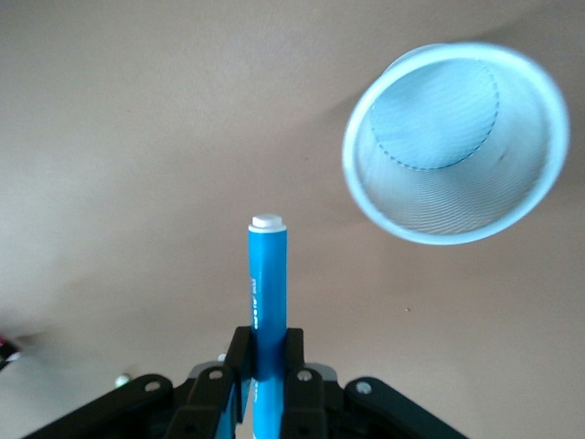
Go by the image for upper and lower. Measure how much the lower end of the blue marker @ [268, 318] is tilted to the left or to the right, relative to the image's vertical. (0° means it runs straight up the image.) Left by 1 degree.
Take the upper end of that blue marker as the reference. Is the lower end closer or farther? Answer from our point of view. Farther.
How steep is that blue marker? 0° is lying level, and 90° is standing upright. 19 degrees.
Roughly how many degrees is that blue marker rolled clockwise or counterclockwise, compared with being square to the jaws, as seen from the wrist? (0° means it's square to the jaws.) CW by 2 degrees.
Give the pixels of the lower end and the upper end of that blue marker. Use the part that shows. [267, 438] and [270, 215]
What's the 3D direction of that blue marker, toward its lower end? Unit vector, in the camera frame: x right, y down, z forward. (-0.03, 0.99, 0.17)
